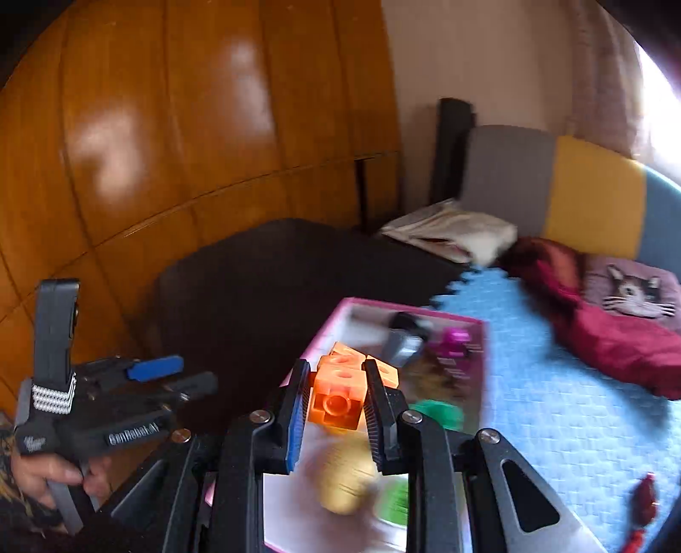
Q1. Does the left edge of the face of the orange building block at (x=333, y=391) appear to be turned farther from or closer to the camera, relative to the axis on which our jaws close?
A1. farther

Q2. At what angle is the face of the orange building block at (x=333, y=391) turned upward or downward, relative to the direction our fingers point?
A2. up by 13°

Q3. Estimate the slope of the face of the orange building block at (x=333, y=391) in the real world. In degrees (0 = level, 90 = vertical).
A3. 58°

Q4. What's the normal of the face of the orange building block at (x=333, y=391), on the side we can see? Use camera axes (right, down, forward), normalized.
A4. x=-0.13, y=-0.05, z=-0.99

